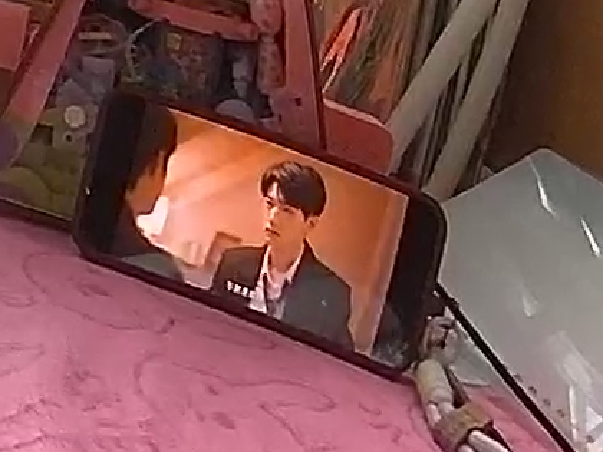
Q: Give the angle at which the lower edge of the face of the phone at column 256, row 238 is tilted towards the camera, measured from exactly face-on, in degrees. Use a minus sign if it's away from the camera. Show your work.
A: Normal (right, down, forward): x=0.10, y=-0.13, z=-0.99
Result: 7
